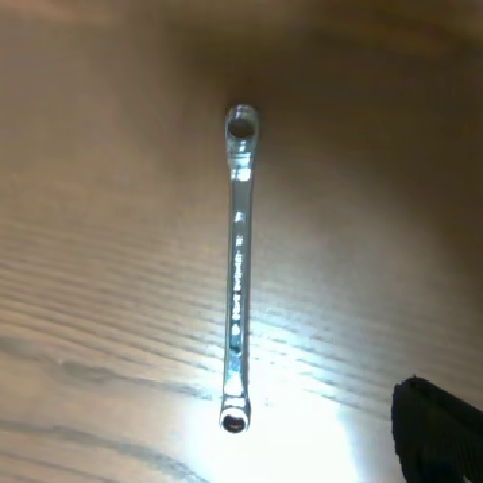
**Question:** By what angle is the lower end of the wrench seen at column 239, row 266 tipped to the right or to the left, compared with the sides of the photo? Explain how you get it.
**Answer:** Ends: lower column 233, row 432; upper column 243, row 104
Result: to the left by 2 deg

